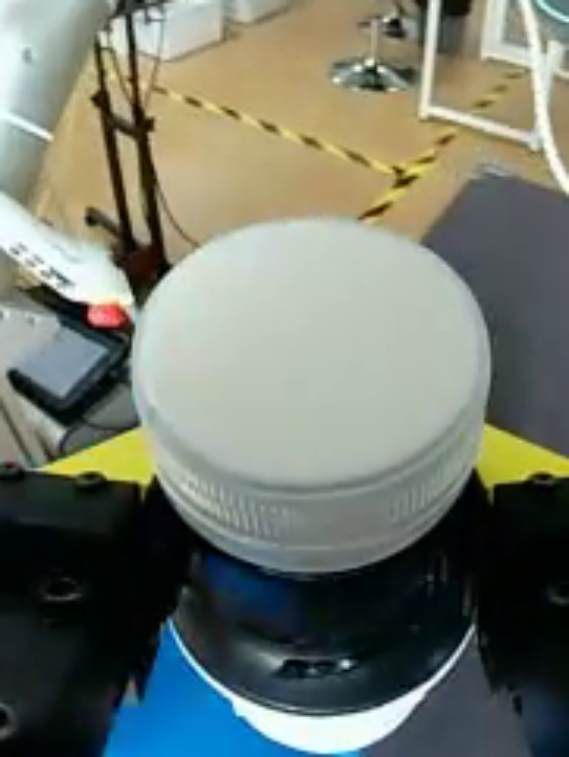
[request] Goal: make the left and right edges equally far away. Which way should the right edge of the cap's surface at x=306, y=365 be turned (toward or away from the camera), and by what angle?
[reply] turn it 2 degrees away from the camera
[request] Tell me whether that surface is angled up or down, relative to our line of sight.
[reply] up
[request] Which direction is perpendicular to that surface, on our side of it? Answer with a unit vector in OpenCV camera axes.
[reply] (-0.06, -0.44, -0.89)
